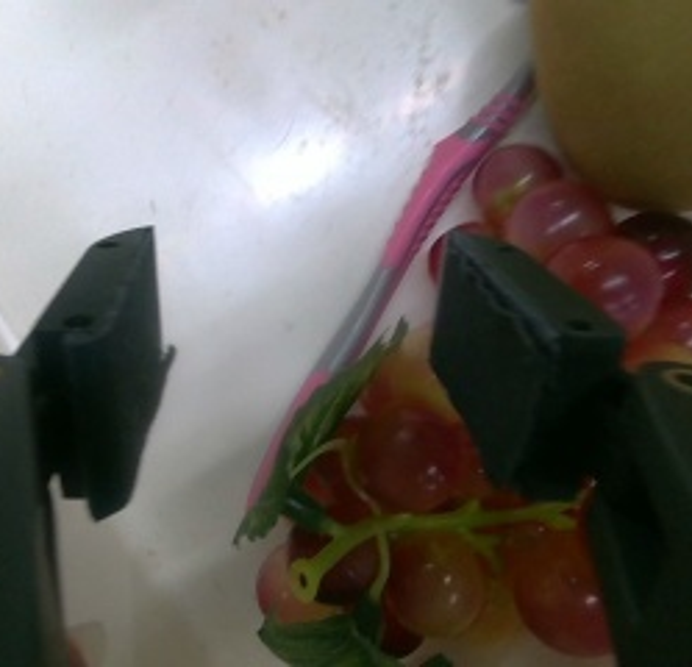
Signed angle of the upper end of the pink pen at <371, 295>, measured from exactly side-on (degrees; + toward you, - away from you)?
2
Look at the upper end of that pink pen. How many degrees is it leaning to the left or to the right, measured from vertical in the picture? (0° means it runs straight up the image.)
right by 32 deg
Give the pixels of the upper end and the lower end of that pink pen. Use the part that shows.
<518, 63> and <240, 501>
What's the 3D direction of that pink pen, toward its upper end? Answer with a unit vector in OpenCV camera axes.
[0.53, -0.84, -0.11]
